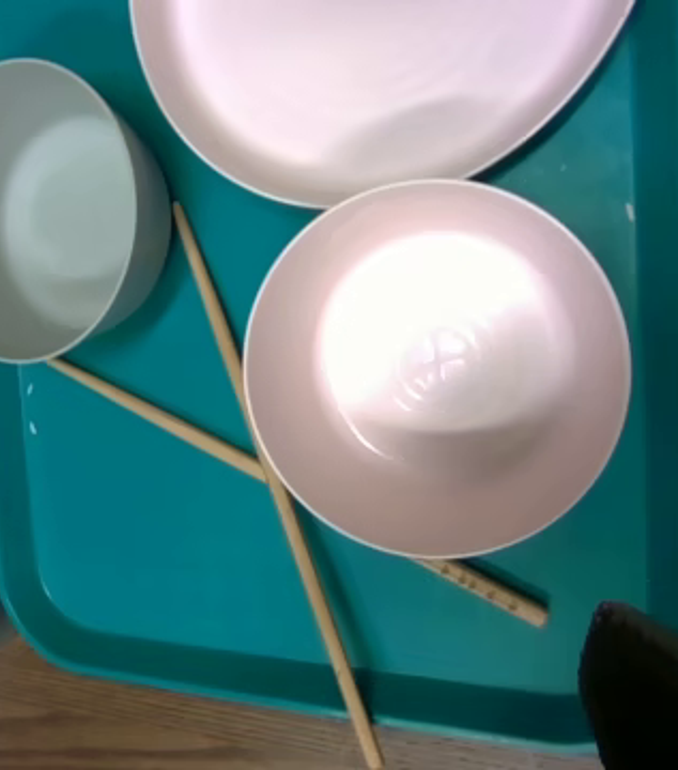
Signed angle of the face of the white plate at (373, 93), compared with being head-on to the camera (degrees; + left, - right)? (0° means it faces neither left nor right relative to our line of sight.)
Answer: 15
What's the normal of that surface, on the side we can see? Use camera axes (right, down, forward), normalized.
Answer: [-0.28, 0.07, -0.96]
